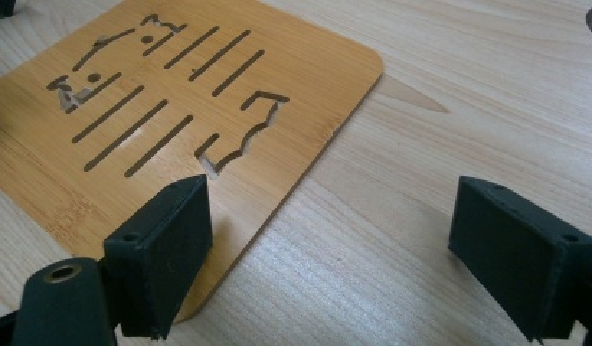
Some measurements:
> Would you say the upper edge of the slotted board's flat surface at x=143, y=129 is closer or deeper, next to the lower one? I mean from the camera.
Deeper.
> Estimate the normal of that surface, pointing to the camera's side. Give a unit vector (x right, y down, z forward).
x=-0.03, y=-0.49, z=-0.87
